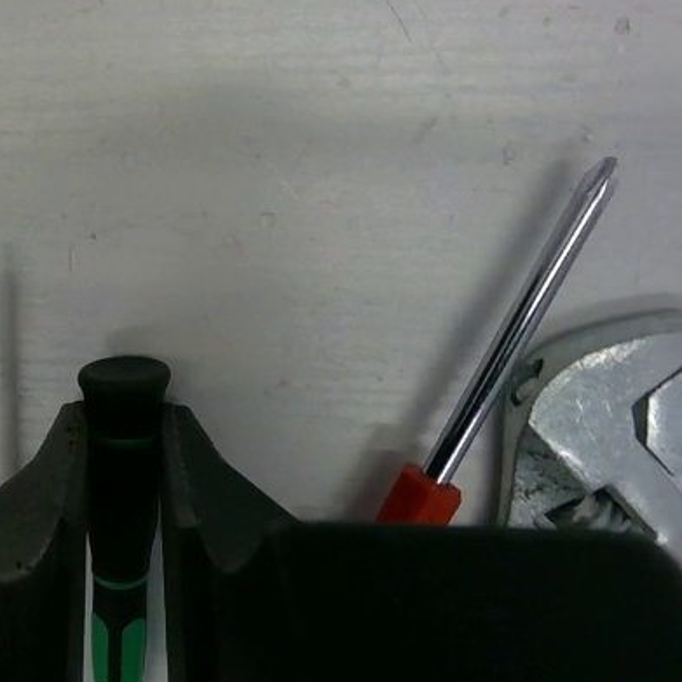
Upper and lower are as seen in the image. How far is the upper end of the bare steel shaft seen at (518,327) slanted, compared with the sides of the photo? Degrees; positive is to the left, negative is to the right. -29
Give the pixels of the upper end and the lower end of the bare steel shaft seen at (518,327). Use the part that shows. (613,158) and (432,478)
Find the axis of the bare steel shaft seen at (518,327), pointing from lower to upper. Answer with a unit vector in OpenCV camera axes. [0.45, -0.89, -0.05]
